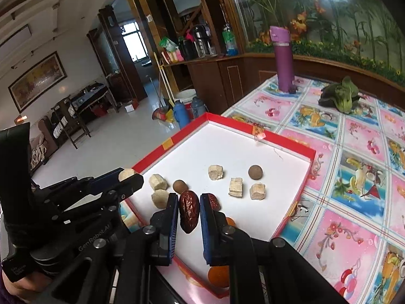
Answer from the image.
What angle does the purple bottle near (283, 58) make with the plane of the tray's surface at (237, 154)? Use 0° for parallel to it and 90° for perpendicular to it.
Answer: 86°
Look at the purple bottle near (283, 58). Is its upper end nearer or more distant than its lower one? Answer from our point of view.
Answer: nearer
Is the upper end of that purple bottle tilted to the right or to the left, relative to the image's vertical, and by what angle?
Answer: left by 8°
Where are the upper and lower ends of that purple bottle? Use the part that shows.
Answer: (277, 25) and (286, 92)
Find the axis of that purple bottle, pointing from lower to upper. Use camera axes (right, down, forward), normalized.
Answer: [-0.25, -0.74, -0.62]
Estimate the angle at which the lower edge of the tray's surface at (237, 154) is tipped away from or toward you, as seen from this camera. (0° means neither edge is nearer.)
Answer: toward by 46°
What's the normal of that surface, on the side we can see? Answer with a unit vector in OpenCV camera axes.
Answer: [-0.19, -0.74, -0.65]
